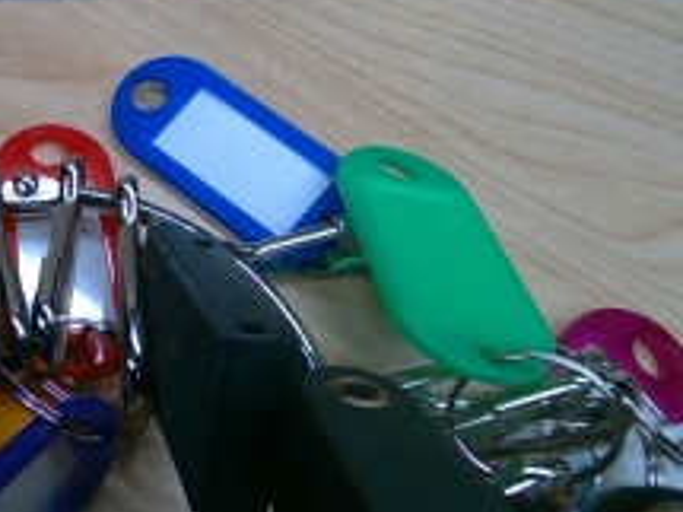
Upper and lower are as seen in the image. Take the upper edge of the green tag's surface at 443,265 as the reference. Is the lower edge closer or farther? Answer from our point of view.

Closer.

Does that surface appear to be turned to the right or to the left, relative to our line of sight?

To the right.

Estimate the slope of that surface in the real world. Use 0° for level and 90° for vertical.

18°.

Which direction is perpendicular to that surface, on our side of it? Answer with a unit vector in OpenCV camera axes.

[0.44, -0.67, -0.59]

